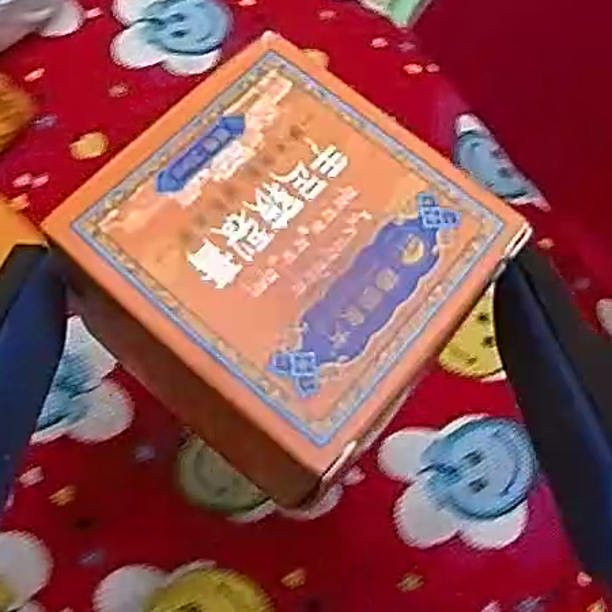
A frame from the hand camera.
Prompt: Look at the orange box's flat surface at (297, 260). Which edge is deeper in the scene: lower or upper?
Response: Upper

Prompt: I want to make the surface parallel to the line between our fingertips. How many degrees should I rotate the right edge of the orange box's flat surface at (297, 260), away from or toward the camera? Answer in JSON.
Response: {"turn": "toward", "degrees": 4}

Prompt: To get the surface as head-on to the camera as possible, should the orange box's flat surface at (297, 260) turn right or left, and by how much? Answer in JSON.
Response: {"turn": "left", "degrees": 6}

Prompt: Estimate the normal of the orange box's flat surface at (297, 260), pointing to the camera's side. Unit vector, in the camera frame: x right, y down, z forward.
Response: (0.11, -0.33, -0.94)

